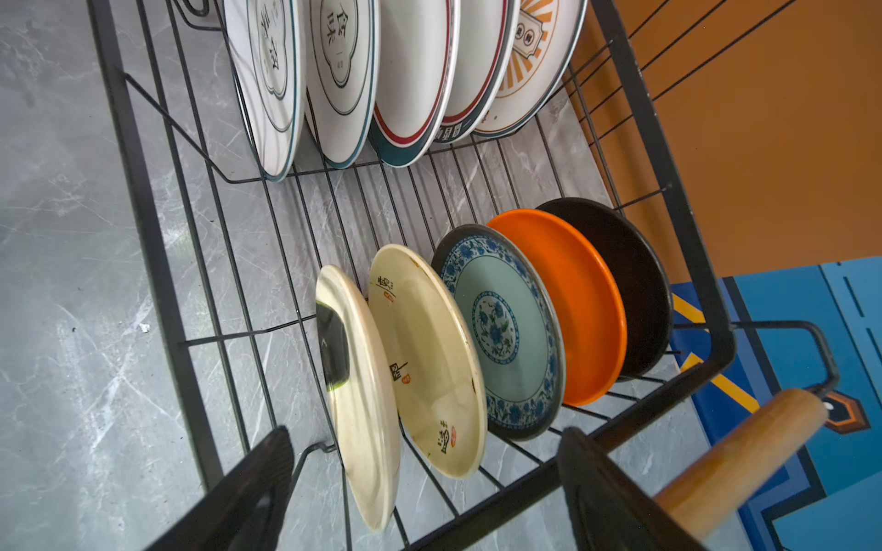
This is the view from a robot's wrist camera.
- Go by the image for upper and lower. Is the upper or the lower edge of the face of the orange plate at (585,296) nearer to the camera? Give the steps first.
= Normal (right, down, forward): (-0.75, 0.18, -0.64)
Result: The upper edge.
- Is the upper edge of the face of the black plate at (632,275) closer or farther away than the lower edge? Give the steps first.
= Normal (right, down, forward): (-0.70, 0.14, -0.70)
Result: Closer.
